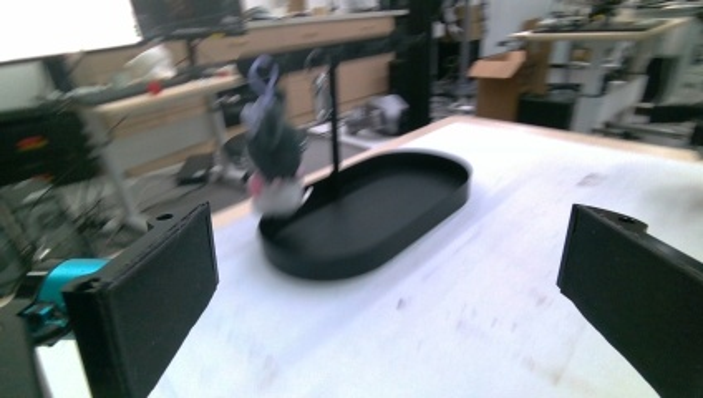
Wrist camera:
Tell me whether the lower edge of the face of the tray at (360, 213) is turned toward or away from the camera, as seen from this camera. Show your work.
Normal (right, down, forward): [-0.05, -0.88, -0.48]
Result: Toward
